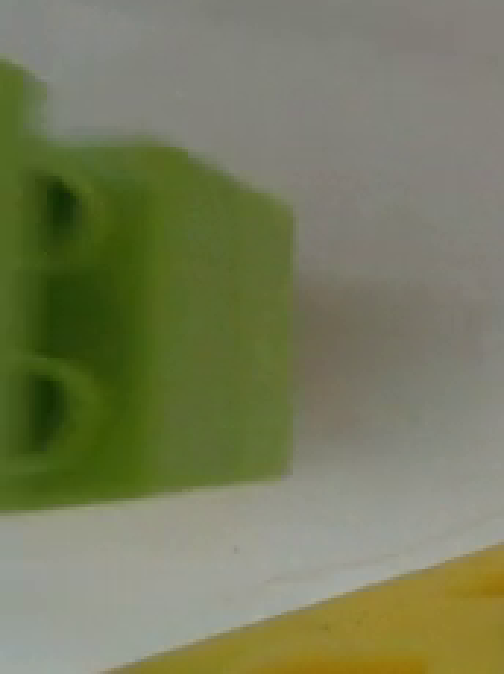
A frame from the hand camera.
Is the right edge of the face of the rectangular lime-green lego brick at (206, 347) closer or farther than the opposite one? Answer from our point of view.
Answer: farther
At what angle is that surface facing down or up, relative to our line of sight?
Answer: 5 degrees up
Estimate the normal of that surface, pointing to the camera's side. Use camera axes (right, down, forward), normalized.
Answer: [0.97, -0.02, -0.25]
